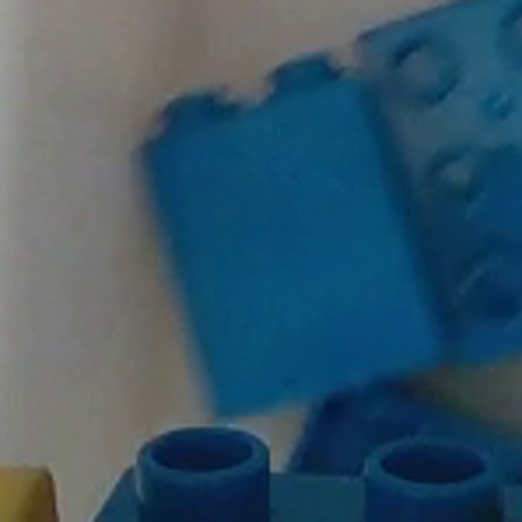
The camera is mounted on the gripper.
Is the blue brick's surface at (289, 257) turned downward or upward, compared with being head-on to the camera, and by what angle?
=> 0°
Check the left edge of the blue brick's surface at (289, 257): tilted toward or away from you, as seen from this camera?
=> away from me
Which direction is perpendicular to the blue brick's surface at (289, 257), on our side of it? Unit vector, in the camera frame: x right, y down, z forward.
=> [-0.19, 0.00, -0.98]
